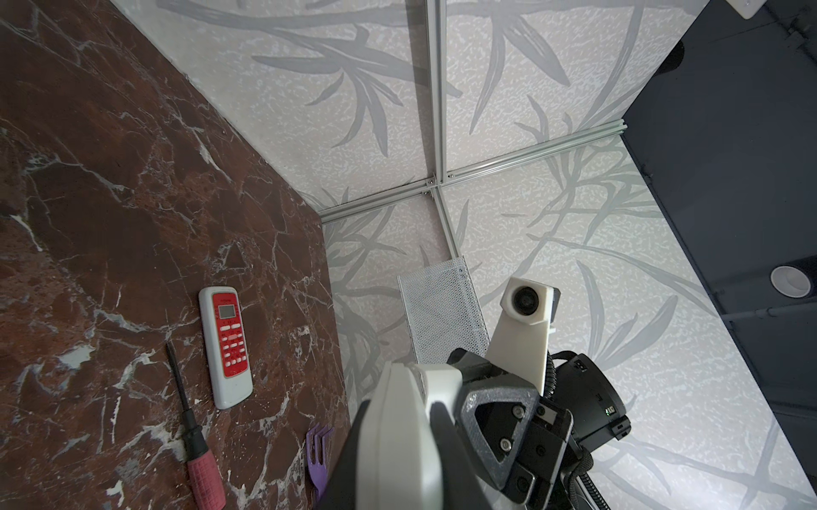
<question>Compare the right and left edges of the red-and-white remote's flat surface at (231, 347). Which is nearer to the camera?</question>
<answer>left</answer>
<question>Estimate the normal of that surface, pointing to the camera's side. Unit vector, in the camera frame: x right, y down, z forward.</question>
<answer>(0.96, -0.26, -0.08)</answer>
